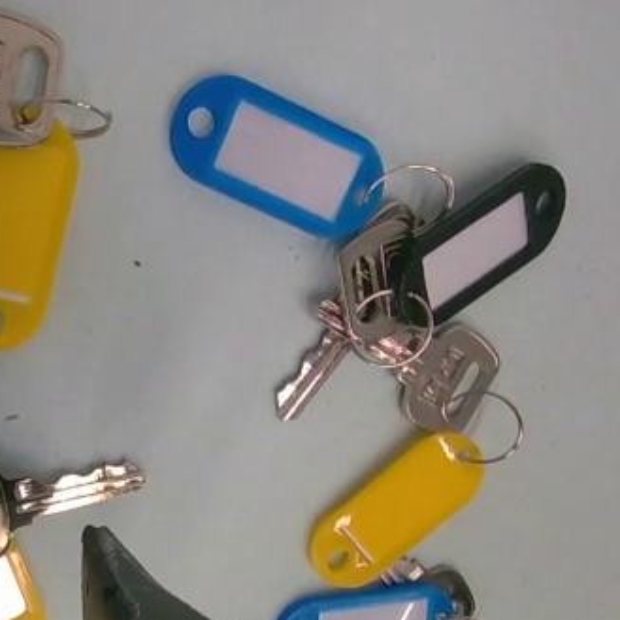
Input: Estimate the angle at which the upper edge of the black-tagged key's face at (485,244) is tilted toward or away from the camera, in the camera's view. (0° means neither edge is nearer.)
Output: toward the camera by 10°
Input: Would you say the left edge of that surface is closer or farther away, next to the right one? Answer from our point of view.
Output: closer
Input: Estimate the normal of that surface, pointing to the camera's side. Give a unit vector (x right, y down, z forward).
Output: (0.61, 0.16, -0.78)
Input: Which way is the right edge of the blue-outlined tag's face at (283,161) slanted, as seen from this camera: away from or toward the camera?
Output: away from the camera
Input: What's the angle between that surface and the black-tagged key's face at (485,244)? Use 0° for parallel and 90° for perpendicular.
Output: 12°
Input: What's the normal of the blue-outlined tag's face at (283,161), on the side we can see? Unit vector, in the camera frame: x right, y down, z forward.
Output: (0.45, 0.09, -0.89)
